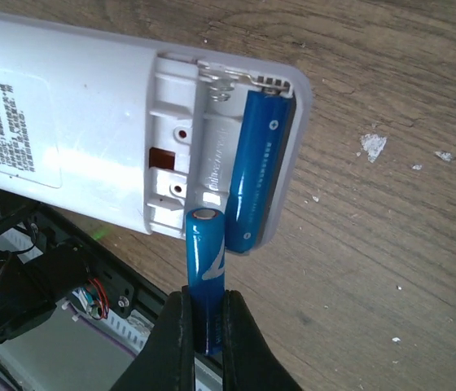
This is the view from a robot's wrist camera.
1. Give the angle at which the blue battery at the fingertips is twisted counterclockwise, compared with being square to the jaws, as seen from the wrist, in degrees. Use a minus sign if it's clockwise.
-10
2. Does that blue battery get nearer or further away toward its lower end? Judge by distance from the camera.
Further away.
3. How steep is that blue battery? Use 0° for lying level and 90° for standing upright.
2°.
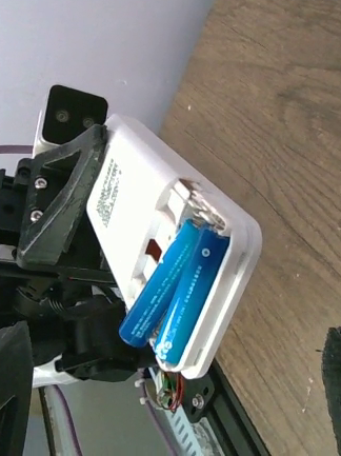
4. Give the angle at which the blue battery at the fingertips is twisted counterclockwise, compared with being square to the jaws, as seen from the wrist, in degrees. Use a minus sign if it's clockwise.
-22
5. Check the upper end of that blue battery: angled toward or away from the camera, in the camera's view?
Toward the camera.
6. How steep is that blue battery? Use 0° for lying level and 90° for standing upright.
3°.
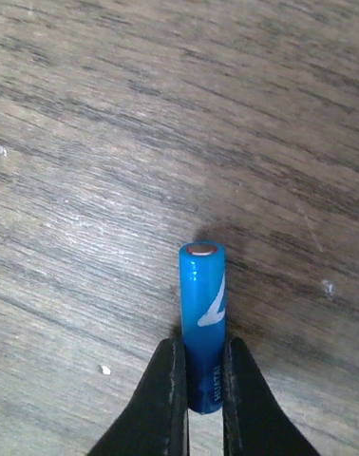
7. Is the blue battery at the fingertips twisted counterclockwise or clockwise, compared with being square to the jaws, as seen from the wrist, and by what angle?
0°.
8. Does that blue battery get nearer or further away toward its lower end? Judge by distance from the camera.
Further away.
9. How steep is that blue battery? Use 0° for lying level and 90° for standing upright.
1°.
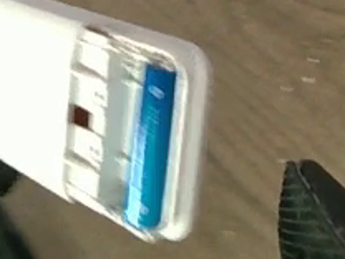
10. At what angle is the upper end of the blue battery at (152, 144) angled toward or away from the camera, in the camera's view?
21° toward the camera.
